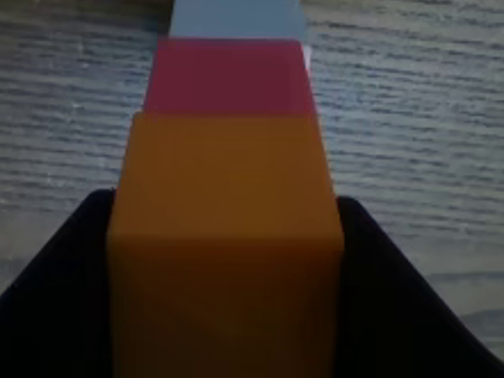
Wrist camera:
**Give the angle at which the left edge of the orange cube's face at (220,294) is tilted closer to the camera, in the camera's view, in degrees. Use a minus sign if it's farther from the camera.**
0

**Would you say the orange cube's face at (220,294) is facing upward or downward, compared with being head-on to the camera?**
down

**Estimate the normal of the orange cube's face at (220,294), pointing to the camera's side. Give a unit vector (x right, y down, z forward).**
(0.05, 0.47, -0.88)

